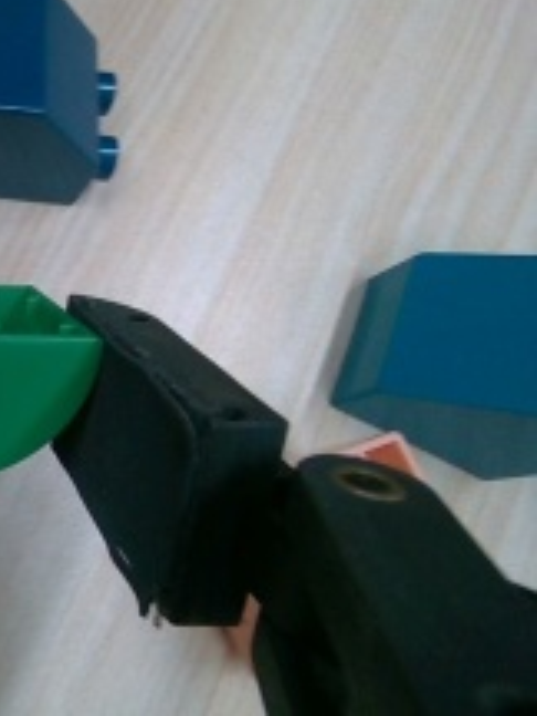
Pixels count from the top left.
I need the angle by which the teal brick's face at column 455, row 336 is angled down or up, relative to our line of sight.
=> up by 31 degrees
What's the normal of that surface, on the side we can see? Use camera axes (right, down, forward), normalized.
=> x=-0.25, y=-0.49, z=-0.83
